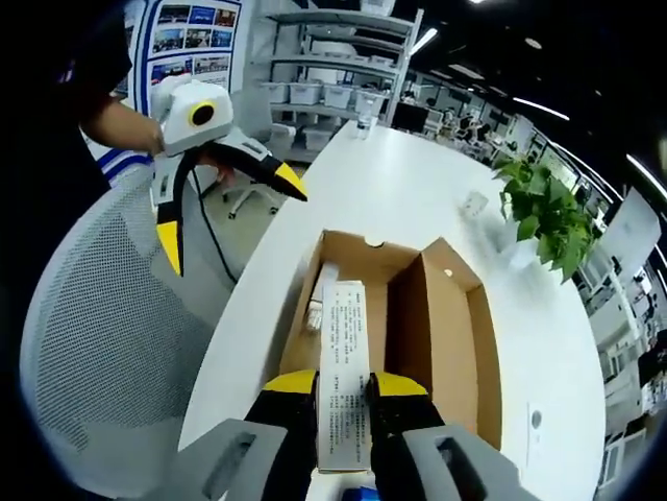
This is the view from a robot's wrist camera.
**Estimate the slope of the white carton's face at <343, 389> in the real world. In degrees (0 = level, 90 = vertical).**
5°.

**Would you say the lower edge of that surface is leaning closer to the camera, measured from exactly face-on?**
Yes.

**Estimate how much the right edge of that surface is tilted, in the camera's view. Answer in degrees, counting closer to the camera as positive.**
-5

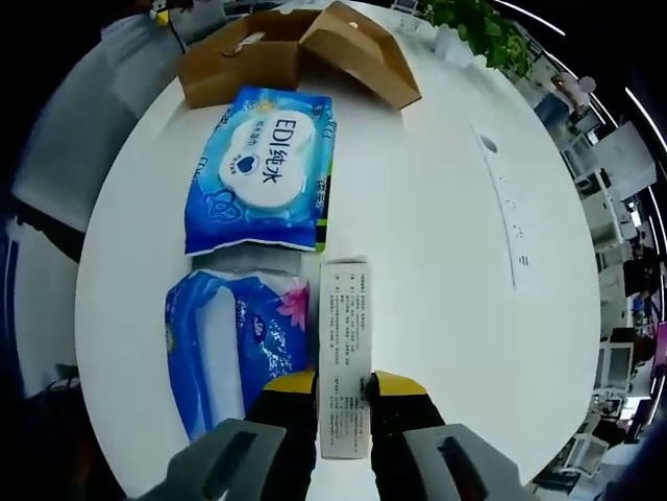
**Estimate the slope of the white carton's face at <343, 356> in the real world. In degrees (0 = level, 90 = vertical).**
12°.

